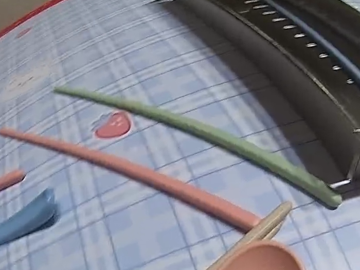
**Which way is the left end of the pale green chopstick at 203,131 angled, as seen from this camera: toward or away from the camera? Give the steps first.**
Ends: left 54,89; right 340,203
Axis, right to left (right, down, forward): [-0.77, -0.31, 0.56]
Result: Away

